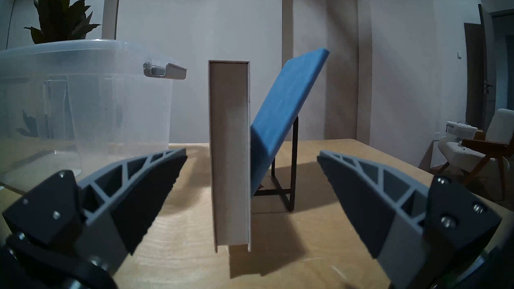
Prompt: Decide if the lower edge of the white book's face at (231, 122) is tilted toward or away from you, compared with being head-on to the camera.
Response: away

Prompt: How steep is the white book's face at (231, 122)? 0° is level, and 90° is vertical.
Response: 88 degrees

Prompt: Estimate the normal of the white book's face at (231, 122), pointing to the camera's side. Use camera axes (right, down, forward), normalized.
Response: (0.20, 0.28, -0.94)

